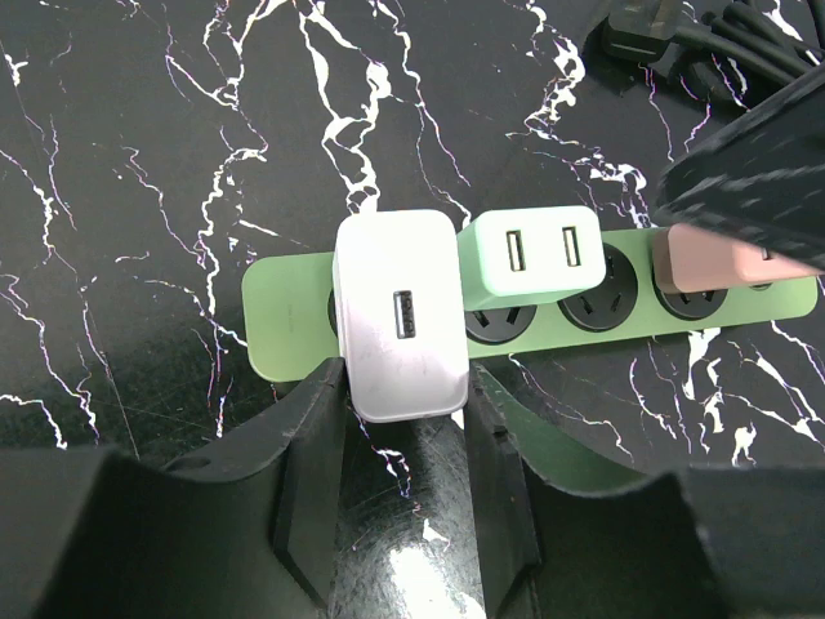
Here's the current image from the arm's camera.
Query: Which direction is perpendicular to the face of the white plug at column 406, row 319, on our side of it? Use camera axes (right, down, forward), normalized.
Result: [0.16, -0.06, -0.99]
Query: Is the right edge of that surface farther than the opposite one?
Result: yes
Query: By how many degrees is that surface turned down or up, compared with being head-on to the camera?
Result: up by 2°
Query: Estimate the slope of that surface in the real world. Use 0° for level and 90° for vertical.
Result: 11°
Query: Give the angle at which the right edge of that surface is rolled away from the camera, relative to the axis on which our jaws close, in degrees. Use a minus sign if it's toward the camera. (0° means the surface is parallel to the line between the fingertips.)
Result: 9
